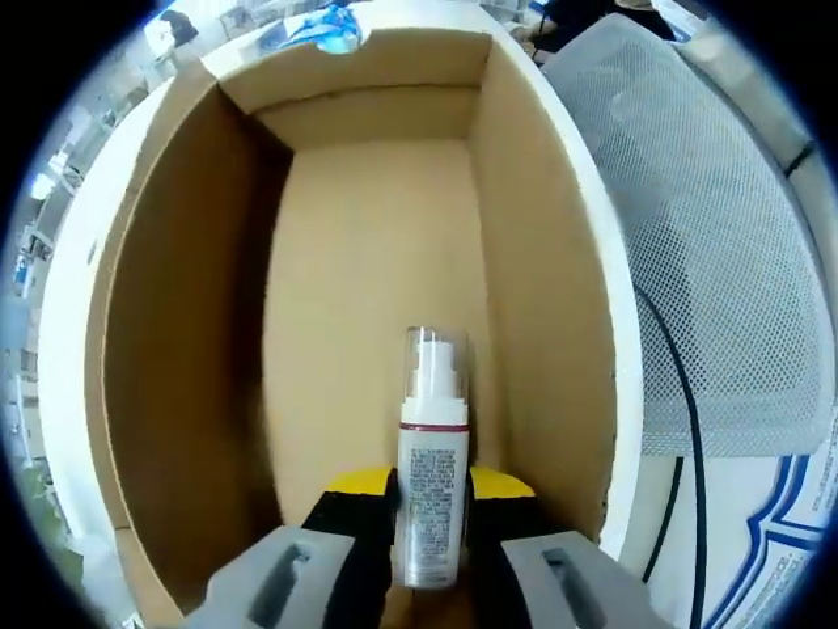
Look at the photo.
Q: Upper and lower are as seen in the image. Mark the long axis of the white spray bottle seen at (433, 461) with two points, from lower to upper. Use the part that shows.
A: (428, 590) and (437, 328)
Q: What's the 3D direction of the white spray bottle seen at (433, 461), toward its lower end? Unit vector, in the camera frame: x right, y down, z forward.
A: [-0.05, 0.89, -0.45]
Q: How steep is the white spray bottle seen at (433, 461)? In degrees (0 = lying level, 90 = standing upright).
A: 15 degrees
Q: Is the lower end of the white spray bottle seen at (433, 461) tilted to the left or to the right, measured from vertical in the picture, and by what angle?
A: to the left by 2 degrees
